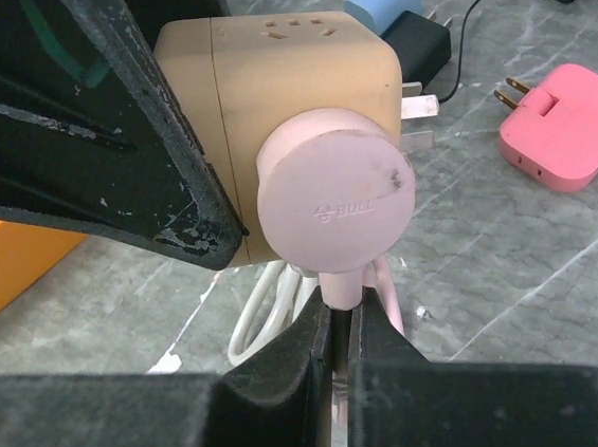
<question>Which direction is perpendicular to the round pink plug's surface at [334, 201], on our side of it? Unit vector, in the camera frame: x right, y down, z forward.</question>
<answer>x=0.06, y=0.40, z=-0.92</answer>
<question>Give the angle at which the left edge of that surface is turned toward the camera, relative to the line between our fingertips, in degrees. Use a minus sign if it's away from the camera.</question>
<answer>12</answer>
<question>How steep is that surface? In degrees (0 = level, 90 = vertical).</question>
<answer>52 degrees</answer>
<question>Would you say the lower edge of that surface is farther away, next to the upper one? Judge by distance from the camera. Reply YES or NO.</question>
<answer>YES</answer>
